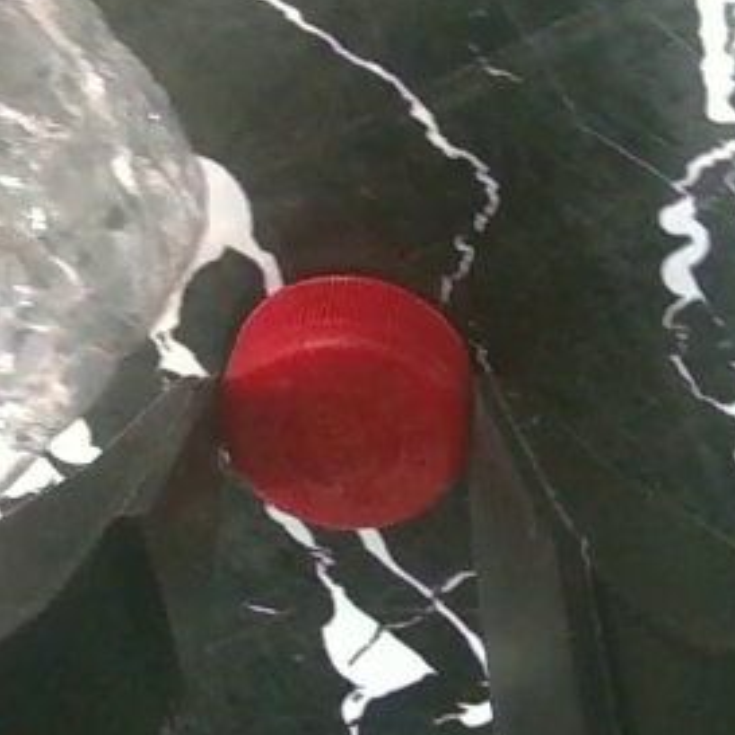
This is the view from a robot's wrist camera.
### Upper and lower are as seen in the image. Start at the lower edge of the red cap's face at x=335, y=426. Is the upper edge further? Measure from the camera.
no

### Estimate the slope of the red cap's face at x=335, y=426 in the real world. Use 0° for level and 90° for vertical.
6°

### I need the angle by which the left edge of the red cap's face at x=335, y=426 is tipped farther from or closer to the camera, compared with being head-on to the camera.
5° farther from the camera

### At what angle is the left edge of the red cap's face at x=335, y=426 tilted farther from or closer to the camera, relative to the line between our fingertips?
4° farther from the camera

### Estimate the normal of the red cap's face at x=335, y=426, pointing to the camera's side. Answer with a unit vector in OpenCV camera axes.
[-0.05, 0.49, -0.87]

